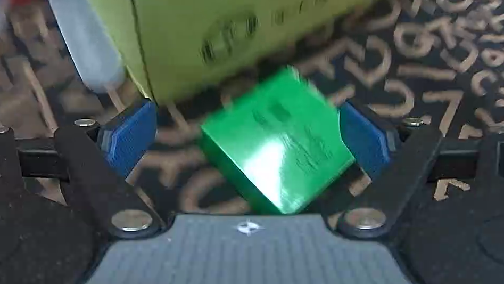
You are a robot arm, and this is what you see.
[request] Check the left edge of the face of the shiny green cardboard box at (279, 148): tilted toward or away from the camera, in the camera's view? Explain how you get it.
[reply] Normal (right, down, forward): x=0.09, y=-0.48, z=-0.87
Result: Toward the camera
